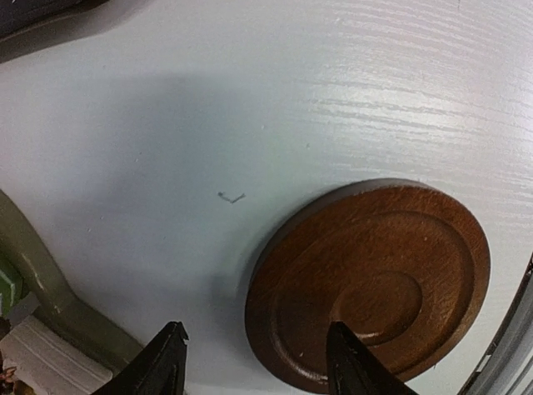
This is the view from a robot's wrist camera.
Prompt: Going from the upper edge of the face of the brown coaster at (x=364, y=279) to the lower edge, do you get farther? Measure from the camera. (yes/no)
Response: Yes.

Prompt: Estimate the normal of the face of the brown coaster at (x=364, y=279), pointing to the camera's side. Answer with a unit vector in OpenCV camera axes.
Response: x=-0.03, y=0.28, z=-0.96

